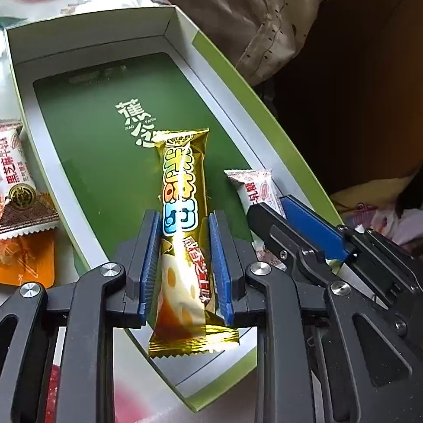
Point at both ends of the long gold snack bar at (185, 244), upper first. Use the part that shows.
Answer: (183, 129) and (188, 357)
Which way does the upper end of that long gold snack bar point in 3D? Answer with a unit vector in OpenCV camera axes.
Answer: (-0.07, -0.93, 0.37)
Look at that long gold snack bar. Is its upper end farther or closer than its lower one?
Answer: farther
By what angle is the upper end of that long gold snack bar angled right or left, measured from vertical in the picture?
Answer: 1 degree left
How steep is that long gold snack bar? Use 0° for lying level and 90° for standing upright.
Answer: 4 degrees
